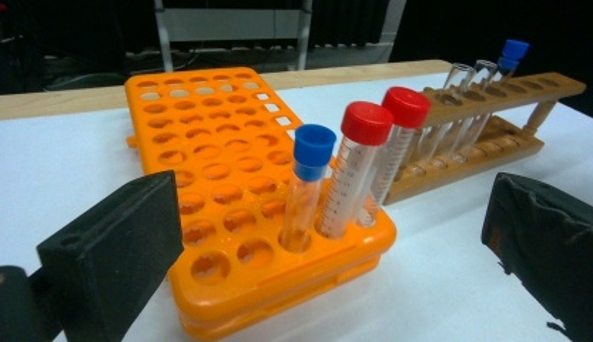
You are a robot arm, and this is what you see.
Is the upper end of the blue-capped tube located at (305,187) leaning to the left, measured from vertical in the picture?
No.
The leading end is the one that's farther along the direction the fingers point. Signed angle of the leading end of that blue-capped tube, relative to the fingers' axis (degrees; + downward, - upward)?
66
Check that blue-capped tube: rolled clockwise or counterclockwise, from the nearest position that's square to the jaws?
CW.
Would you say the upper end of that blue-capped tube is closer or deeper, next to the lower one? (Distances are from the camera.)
Closer.
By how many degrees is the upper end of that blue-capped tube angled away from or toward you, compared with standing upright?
1 degree toward.
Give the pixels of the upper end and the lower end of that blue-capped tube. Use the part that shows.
(317,125) and (293,251)
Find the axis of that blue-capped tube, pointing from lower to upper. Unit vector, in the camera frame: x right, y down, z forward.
(0.12, -0.75, -0.65)
